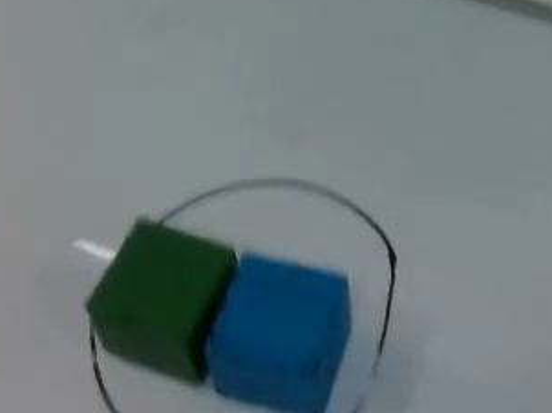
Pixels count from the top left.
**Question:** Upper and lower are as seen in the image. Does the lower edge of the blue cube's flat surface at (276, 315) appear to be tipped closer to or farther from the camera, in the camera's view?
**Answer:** closer

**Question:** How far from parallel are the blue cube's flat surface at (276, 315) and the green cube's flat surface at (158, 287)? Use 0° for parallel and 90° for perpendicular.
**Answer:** 2 degrees

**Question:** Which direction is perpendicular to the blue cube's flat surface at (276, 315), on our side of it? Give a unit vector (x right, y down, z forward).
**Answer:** x=-0.11, y=-0.54, z=-0.83

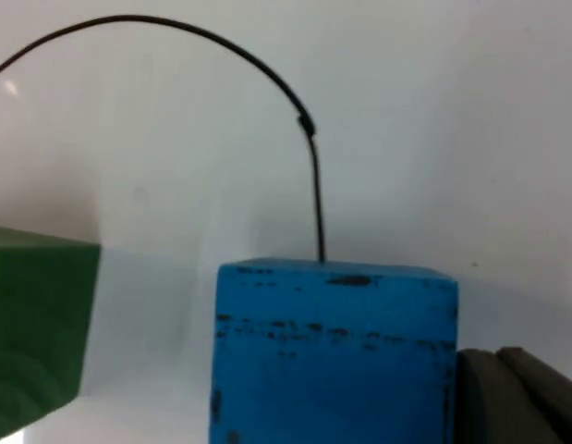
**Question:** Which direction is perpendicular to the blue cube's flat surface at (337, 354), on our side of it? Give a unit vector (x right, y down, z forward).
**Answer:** x=-0.16, y=-0.10, z=-0.98

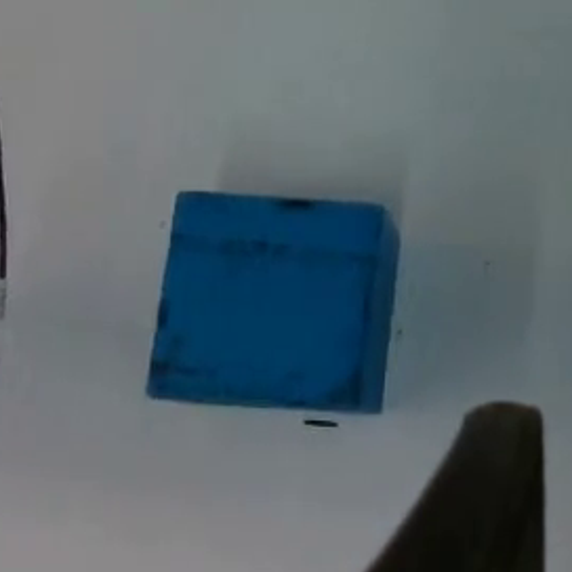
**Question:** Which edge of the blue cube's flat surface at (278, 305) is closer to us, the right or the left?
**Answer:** right

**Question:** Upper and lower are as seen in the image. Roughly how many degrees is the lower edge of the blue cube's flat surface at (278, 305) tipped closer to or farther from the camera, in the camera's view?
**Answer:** closer by 7 degrees

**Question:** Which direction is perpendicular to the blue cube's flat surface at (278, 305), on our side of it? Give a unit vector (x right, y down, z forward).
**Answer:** x=-0.19, y=-0.13, z=-0.97

